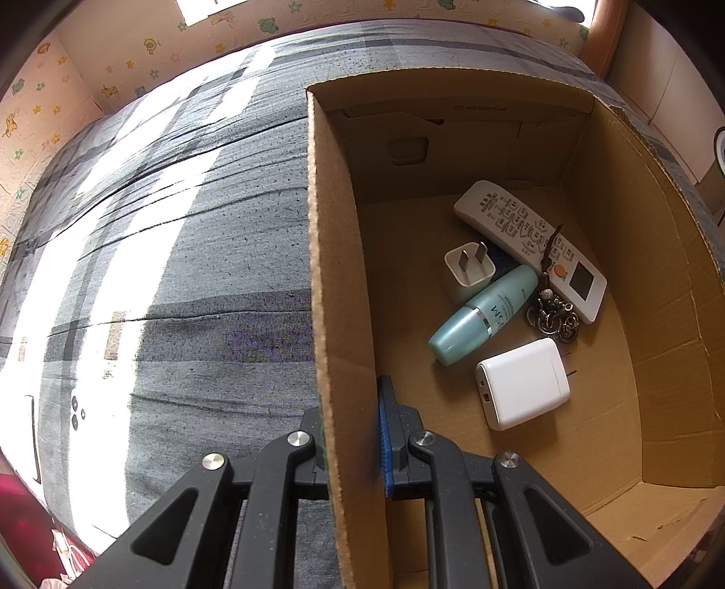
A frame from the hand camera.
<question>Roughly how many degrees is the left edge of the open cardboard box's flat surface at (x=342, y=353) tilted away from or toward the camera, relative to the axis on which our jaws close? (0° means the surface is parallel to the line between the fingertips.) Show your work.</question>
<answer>Normal (right, down, forward): (0.93, -0.25, -0.29)
Line between the fingertips: (1.00, 0.01, 0.03)
Result: 66 degrees toward the camera.</answer>
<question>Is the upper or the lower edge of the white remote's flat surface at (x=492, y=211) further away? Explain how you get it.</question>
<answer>Normal (right, down, forward): (-0.10, -0.36, -0.93)
Result: The upper edge.</answer>
